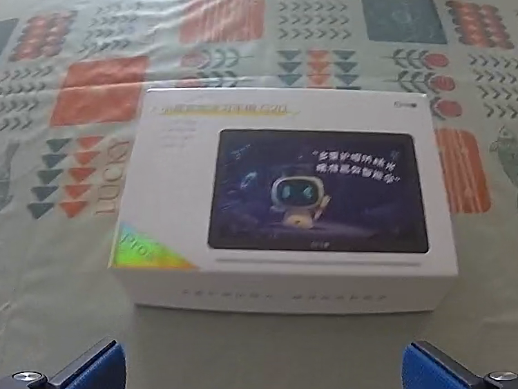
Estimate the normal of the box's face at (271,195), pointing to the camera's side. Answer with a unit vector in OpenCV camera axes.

[-0.03, -0.54, -0.84]

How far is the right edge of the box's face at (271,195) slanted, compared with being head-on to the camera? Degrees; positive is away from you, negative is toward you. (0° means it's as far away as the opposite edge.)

-1

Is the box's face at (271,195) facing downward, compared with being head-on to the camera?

No

